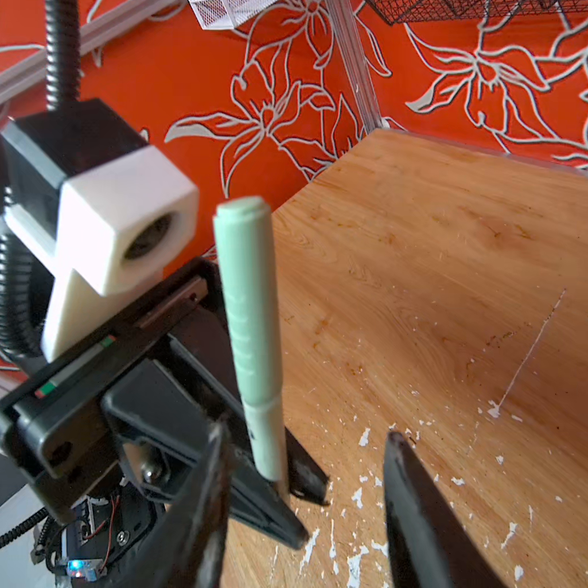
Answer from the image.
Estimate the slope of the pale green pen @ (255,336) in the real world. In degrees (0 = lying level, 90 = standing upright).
68 degrees
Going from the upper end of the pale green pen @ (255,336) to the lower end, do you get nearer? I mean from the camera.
no
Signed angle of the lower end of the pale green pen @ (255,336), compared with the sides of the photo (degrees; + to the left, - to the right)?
-6
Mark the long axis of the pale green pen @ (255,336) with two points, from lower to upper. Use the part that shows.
(272,499) and (241,197)
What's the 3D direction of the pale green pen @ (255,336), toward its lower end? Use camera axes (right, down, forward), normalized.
[0.02, 0.75, 0.67]
